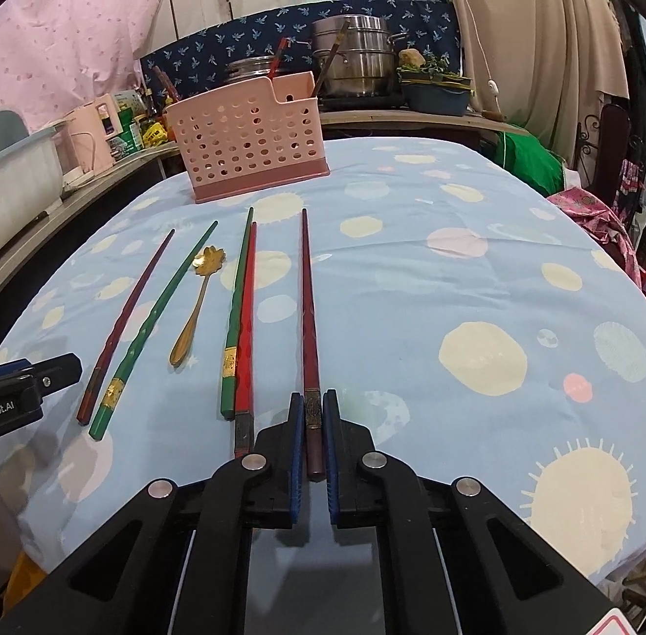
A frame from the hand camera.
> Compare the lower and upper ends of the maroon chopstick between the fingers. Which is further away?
Upper.
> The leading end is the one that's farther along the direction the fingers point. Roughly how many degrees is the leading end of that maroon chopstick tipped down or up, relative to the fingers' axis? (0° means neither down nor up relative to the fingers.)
28 degrees up.
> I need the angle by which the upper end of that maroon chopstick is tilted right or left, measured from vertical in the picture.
3 degrees left.
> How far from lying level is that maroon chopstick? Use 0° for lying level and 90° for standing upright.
3 degrees.
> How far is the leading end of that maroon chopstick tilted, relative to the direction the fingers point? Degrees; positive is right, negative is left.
-3
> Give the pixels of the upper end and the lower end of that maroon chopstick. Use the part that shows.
(304, 208) and (316, 481)
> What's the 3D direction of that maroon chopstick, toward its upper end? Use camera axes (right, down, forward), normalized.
[-0.06, -0.65, 0.76]
